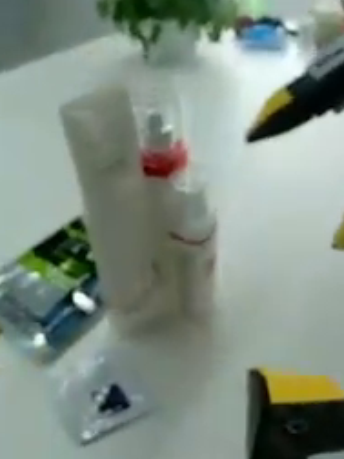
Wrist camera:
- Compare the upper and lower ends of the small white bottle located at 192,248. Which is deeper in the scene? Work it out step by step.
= Ends: upper 189,179; lower 192,318
Axis, lower to upper (right, down, forward): x=-0.06, y=-0.83, z=-0.56
Result: Lower.
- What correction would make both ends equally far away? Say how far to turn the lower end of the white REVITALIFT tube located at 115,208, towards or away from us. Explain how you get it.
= Ends: lower 135,326; upper 93,90
Axis, upper to lower (right, down, forward): x=0.07, y=0.80, z=0.60
Result: Turn it 36° towards us.
